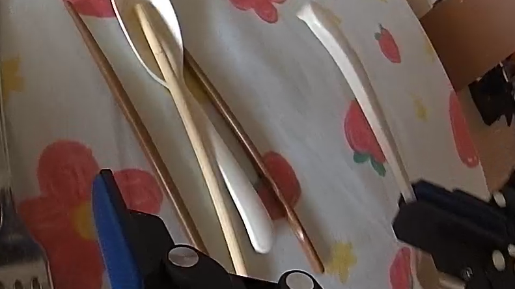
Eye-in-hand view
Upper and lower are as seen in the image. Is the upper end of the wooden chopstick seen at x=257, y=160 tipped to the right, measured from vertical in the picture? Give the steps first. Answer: Ends: upper x=179, y=53; lower x=323, y=272
Result: No.
